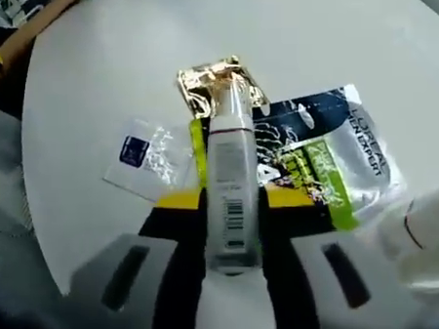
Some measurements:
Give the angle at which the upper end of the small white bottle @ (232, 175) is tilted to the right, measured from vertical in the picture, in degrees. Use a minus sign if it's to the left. 0
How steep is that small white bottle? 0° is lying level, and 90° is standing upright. 3 degrees
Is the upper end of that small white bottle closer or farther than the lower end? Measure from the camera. farther
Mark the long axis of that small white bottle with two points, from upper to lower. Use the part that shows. (232, 75) and (233, 273)
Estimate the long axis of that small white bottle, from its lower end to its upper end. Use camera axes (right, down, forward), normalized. x=0.03, y=-0.93, z=0.36
